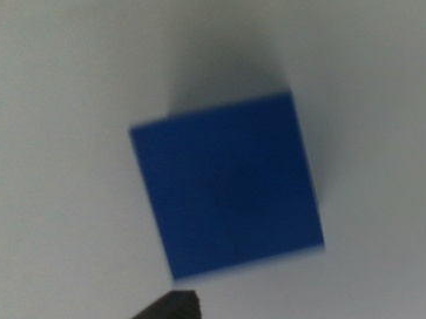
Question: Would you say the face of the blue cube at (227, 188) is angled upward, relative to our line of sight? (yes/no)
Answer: no

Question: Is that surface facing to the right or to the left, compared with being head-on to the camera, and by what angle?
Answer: left by 6°

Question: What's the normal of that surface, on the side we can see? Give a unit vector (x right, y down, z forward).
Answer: x=-0.13, y=0.10, z=-0.99

